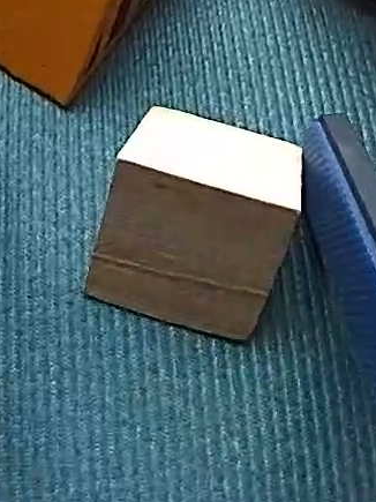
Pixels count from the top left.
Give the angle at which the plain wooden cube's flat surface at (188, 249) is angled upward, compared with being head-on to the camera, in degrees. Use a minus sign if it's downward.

-39

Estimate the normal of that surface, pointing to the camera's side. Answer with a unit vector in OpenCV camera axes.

x=-0.21, y=0.61, z=-0.76

